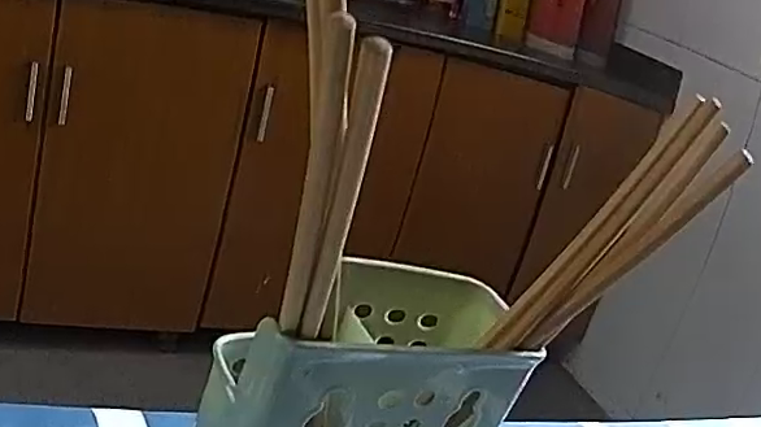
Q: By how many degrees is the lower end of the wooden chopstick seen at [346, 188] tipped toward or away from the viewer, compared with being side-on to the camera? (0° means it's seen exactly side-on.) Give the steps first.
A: Ends: lower [310, 339]; upper [374, 36]
Axis, upper to lower (right, down, forward): [-0.20, 0.67, 0.72]
Result: 47° away from the viewer
